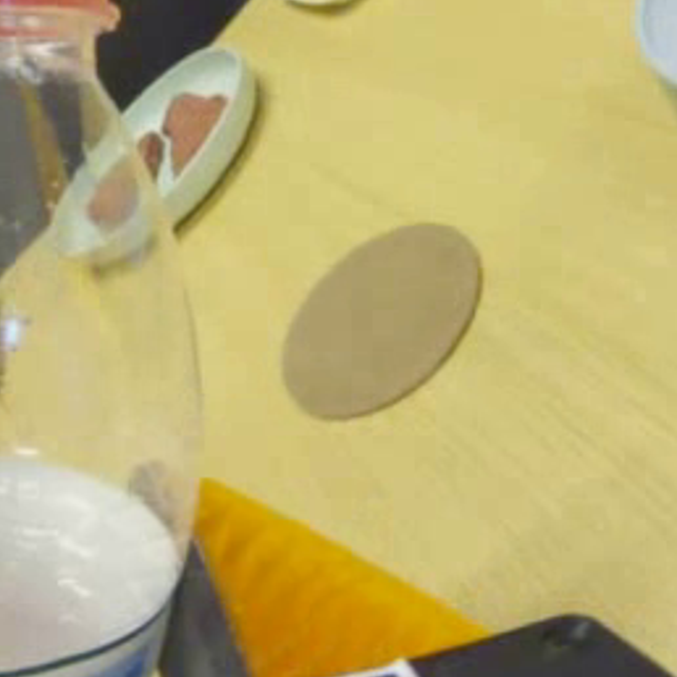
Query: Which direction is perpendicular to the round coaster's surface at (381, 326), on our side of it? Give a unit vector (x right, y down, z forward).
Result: [-0.58, -0.53, -0.62]
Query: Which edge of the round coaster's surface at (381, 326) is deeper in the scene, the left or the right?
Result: the left edge
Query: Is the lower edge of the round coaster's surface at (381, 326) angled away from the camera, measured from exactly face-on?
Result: no
